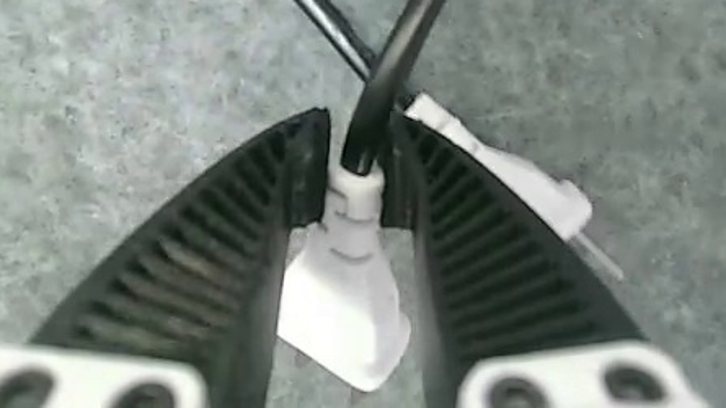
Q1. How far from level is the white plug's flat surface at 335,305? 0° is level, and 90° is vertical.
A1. 14 degrees

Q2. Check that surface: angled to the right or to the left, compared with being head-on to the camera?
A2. left

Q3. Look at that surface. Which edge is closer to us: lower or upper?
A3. upper

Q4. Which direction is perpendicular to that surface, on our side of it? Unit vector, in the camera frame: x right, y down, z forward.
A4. (-0.17, 0.49, -0.85)

